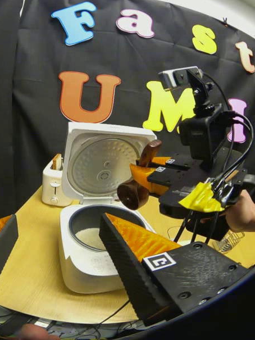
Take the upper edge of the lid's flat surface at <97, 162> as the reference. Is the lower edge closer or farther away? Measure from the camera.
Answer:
Farther away
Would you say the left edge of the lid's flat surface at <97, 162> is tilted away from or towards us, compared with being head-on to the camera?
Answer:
Towards us
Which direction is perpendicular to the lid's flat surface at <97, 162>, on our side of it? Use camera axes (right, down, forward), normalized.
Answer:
[0.36, 0.60, -0.72]
